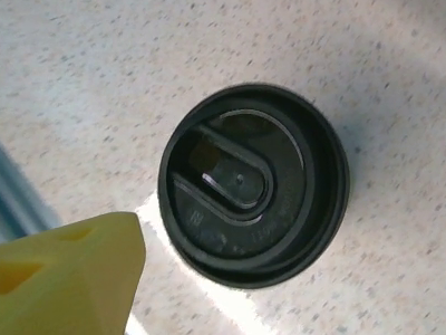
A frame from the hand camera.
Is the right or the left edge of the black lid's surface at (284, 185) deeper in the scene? The left edge
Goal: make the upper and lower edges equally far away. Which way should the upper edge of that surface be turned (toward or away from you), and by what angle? Turn it toward me by 2 deg
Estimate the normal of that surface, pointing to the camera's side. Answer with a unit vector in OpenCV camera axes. x=-0.44, y=-0.08, z=-0.89
